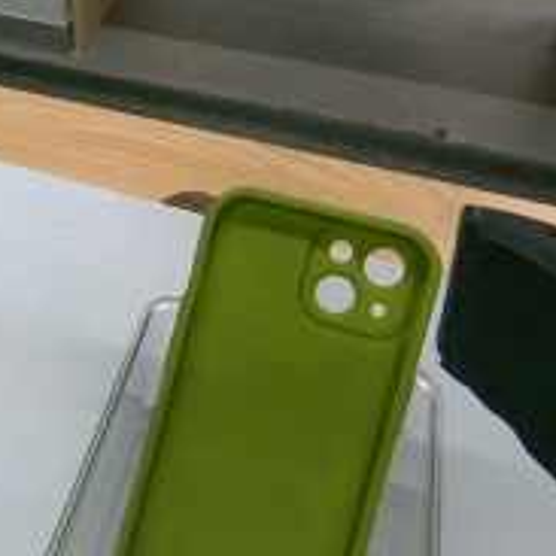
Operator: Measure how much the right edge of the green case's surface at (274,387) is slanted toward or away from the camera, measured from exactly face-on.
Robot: Away by 3°.
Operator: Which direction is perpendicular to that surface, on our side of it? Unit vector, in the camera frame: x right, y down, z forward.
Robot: (0.07, 0.03, -1.00)
